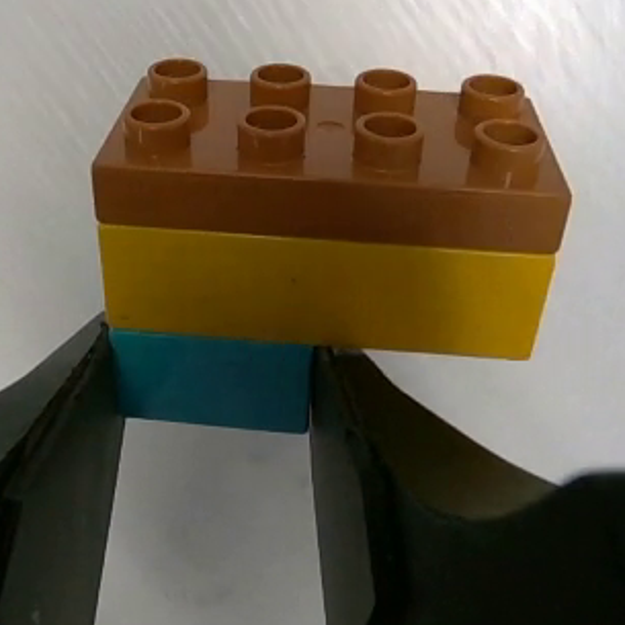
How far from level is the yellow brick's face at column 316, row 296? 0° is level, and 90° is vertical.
21 deg
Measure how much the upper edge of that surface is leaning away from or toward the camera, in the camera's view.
36 deg toward
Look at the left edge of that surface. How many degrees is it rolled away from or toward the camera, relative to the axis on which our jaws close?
5 deg away
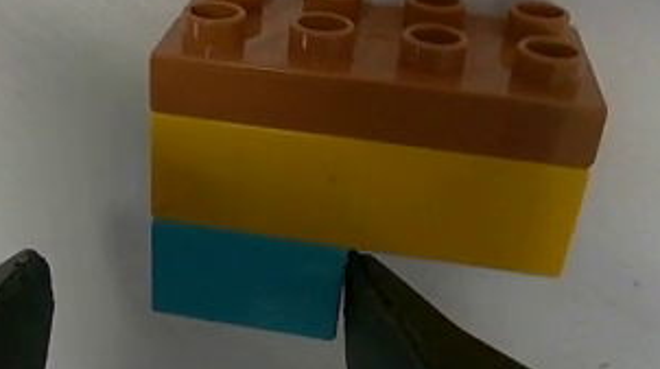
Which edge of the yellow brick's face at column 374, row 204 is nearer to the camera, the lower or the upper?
Upper
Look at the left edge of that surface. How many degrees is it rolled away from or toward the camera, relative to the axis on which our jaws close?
11 deg away
